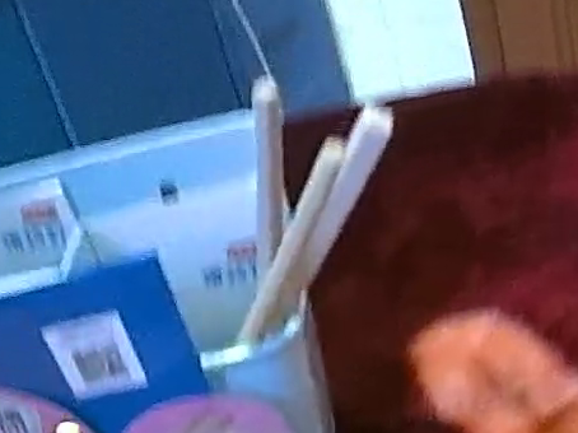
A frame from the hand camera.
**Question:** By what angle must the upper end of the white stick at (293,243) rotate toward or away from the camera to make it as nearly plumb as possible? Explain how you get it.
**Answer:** Ends: upper (339,139); lower (244,345)
Axis, lower to upper (right, down, forward): x=0.34, y=-0.75, z=-0.57
Up: x=-0.24, y=-0.86, z=-0.46
Result: Turn it away from the camera by 15 degrees

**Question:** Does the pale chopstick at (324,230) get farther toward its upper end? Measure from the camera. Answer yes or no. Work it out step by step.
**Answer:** Ends: upper (387,109); lower (258,350)
Axis, lower to upper (right, down, forward): x=0.36, y=-0.73, z=-0.58
Result: No

